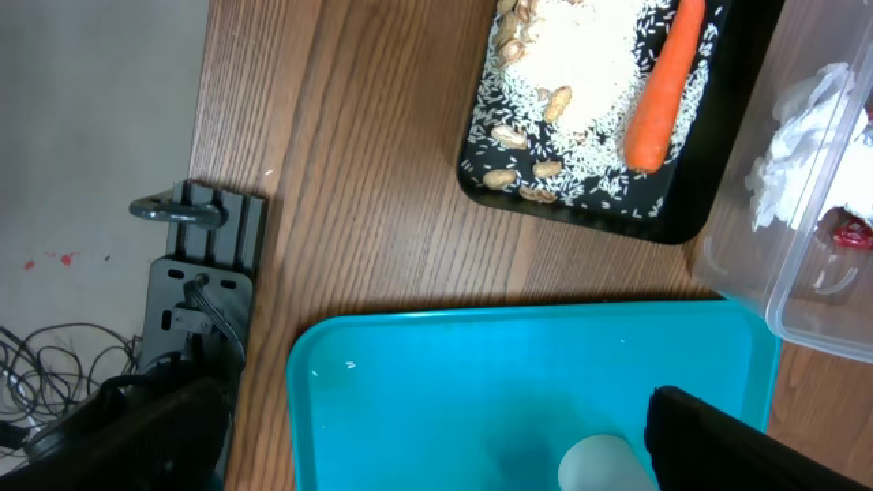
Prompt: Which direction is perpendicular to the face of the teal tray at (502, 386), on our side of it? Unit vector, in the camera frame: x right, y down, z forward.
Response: x=0.09, y=0.22, z=-0.97

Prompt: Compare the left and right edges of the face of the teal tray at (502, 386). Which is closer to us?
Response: the left edge

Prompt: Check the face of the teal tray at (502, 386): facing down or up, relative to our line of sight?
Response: down

